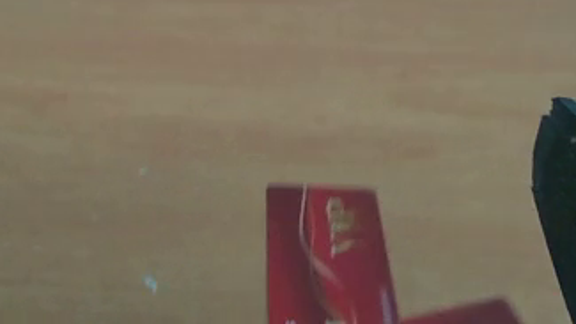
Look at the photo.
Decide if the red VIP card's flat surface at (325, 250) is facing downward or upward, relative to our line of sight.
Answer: upward
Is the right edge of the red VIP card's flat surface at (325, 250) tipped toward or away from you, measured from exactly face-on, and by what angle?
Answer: 7 degrees away from me
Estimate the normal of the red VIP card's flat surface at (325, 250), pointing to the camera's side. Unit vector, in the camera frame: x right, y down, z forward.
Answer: x=0.07, y=-0.67, z=-0.74
